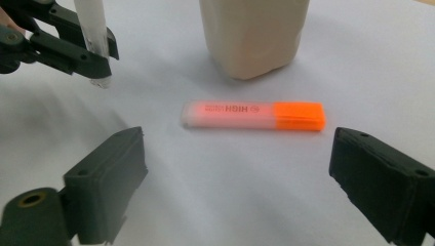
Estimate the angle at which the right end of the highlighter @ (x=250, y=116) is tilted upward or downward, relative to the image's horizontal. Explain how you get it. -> Ends: right (x=325, y=118); left (x=181, y=113)
Result: 2° downward.
